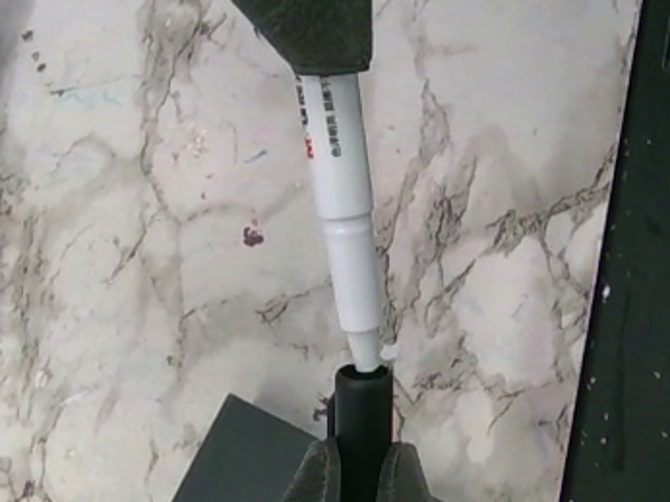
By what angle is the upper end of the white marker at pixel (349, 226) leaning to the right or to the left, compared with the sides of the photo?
To the left by 8 degrees
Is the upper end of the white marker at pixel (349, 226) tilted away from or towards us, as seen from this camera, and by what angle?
Towards us by 16 degrees
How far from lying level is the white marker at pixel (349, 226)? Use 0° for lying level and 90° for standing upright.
39 degrees
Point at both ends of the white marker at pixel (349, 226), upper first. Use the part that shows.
(327, 72) and (369, 371)
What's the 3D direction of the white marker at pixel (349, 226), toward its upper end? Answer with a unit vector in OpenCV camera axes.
(-0.14, -0.95, -0.29)
